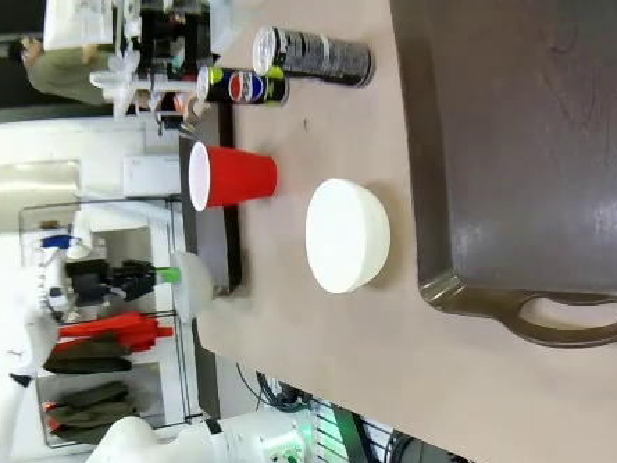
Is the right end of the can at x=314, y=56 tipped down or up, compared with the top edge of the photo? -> Down
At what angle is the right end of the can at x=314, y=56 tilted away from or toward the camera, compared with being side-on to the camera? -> Away by 28 degrees
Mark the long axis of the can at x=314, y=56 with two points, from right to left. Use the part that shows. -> x=373, y=69 and x=253, y=46
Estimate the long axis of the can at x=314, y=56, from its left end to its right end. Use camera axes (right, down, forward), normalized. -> [0.88, 0.01, 0.48]
